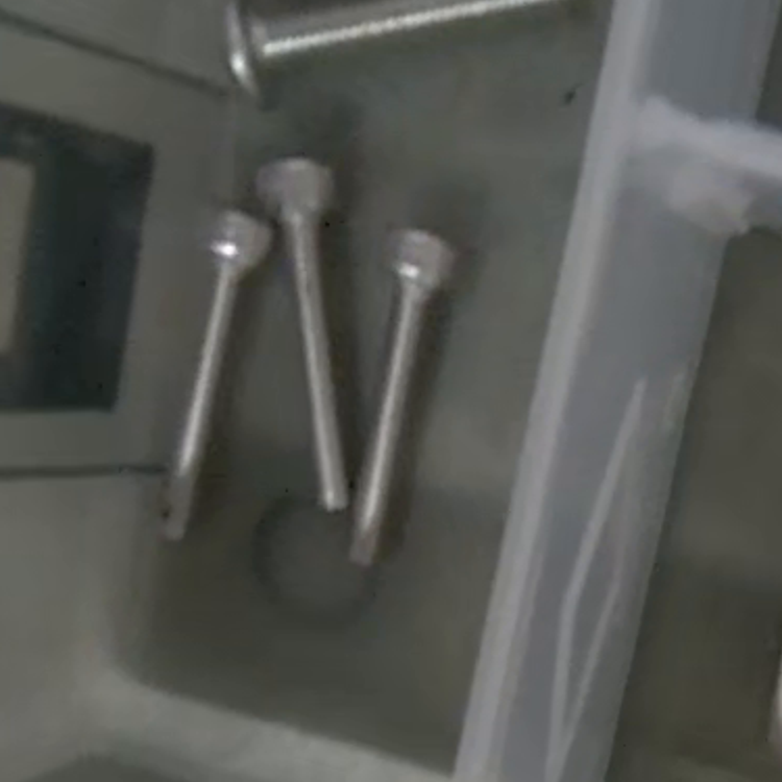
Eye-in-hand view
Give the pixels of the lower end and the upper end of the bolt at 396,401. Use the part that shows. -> 365,567 and 428,232
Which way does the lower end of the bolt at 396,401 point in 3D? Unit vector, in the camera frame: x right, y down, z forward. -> (-0.20, 0.96, 0.20)
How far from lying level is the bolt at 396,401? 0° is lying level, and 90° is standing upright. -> 5°
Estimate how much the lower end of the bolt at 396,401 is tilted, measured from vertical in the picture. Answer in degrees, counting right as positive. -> -11
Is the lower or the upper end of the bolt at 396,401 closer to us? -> upper
